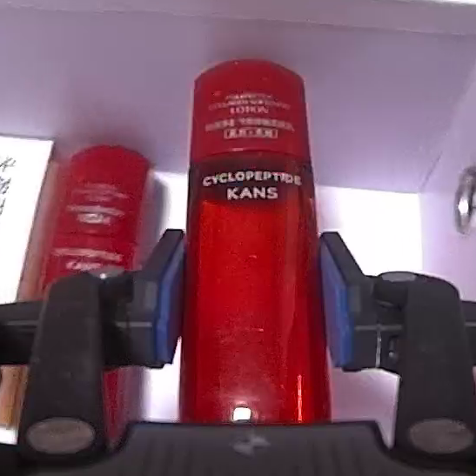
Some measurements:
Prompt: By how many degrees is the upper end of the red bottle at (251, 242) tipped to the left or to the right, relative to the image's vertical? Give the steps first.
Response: Ends: upper (249, 60); lower (253, 423)
Result: 1 degree to the left

